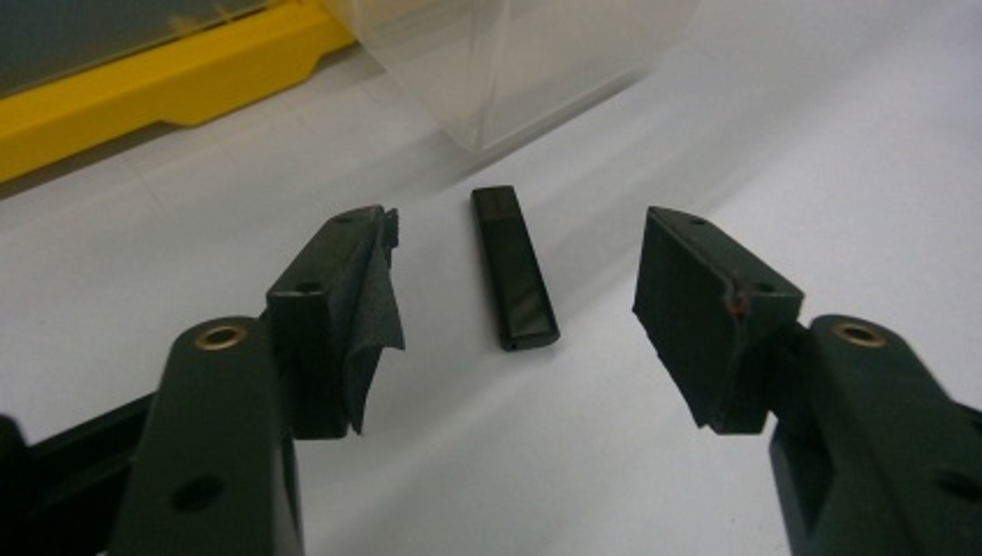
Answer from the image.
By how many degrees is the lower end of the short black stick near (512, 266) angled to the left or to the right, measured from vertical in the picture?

15 deg right

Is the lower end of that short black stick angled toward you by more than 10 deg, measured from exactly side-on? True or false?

True

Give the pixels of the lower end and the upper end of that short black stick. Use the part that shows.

(533, 348) and (490, 185)

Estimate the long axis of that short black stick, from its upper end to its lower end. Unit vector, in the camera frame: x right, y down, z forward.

(0.20, 0.84, -0.50)

